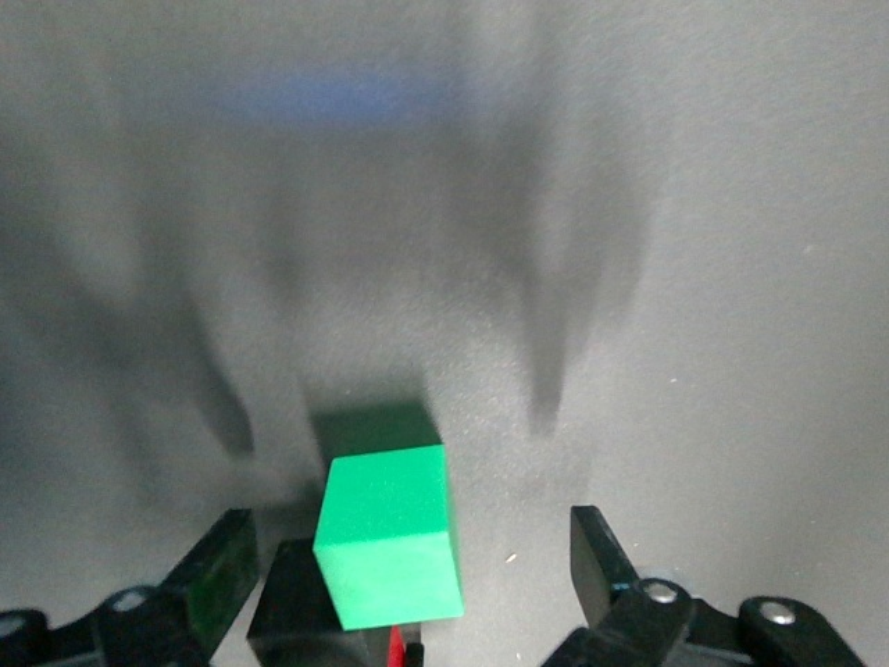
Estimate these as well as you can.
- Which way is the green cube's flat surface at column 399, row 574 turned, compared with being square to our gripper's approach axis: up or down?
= down
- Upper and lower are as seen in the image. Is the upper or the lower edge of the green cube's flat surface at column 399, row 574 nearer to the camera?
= upper
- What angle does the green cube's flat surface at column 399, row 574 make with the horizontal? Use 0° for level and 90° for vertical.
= 8°
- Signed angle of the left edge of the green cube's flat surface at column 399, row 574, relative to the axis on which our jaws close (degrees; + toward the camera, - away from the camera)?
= 3
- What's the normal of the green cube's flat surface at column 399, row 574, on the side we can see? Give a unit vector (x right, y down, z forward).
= x=0.05, y=0.37, z=-0.93
